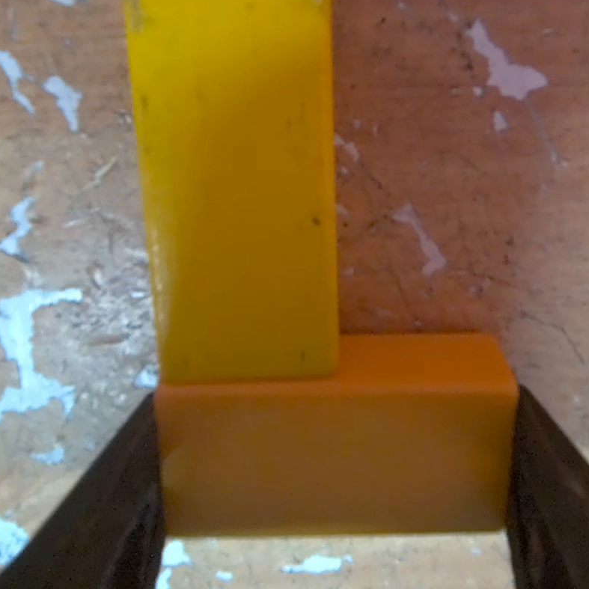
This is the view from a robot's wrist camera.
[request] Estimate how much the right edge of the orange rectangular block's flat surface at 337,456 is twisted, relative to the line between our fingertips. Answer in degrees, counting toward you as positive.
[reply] -2
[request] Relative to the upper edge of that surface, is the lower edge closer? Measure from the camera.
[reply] No.
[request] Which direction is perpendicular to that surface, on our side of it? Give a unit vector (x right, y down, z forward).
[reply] (-0.05, 0.43, -0.90)
